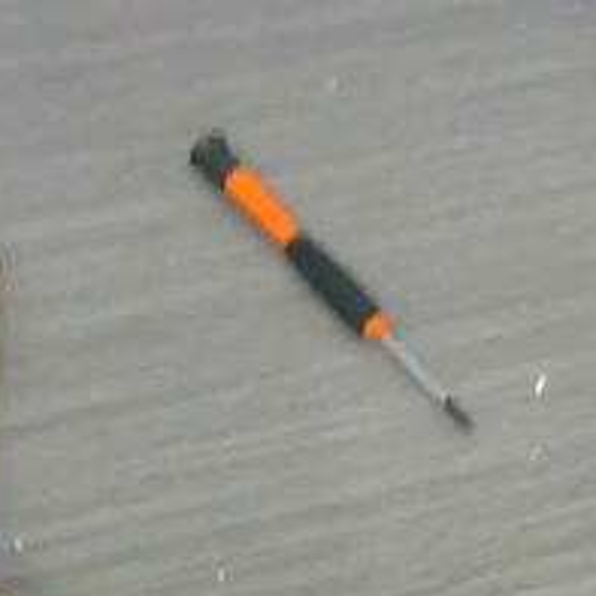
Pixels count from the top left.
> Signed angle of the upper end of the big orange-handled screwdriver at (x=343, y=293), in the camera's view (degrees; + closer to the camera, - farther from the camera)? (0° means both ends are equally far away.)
-24
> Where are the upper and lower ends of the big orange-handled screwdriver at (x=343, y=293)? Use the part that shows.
(x=199, y=142) and (x=470, y=427)
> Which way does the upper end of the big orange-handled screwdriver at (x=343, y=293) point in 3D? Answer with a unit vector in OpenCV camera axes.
x=-0.63, y=-0.65, z=0.42
